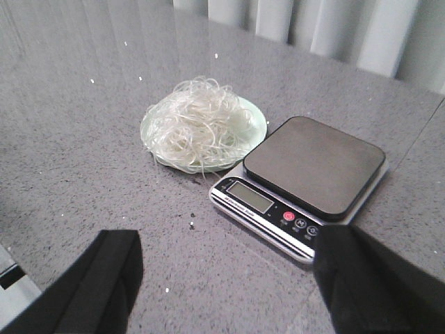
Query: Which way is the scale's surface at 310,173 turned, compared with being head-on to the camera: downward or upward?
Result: up
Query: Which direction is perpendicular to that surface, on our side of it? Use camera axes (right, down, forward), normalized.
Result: (0.00, -0.72, -0.70)
